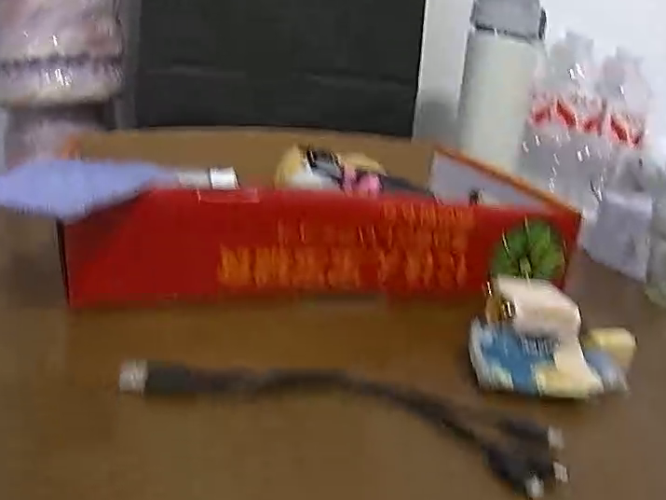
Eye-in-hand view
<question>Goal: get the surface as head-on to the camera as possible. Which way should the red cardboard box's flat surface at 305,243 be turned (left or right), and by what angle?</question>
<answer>turn it left by 16 deg</answer>
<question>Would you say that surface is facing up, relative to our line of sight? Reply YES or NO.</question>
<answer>NO</answer>
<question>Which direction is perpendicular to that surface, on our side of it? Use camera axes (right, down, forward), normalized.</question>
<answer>x=0.29, y=0.37, z=-0.88</answer>
